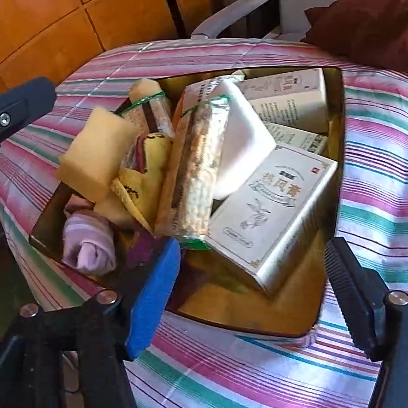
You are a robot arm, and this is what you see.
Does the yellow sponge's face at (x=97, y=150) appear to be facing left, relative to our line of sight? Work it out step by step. Normal (right, down, forward): [0.53, -0.21, -0.82]
Result: Nope
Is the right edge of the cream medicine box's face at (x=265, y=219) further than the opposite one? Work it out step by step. Normal (right, down, forward): [-0.34, -0.53, -0.78]
Result: Nope
